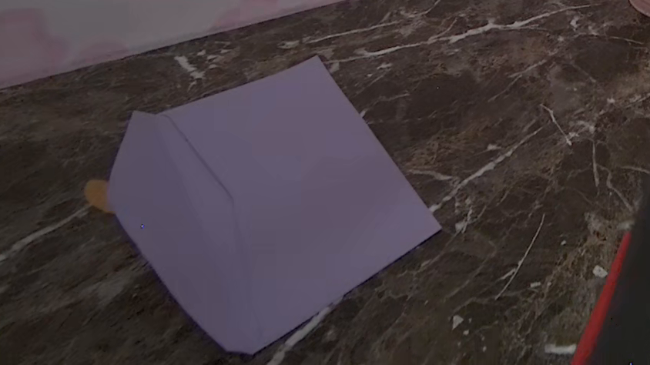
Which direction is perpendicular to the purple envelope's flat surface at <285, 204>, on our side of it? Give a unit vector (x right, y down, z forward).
x=-0.08, y=-0.69, z=-0.72

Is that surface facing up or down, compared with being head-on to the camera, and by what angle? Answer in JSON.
{"direction": "up", "degrees": 43}

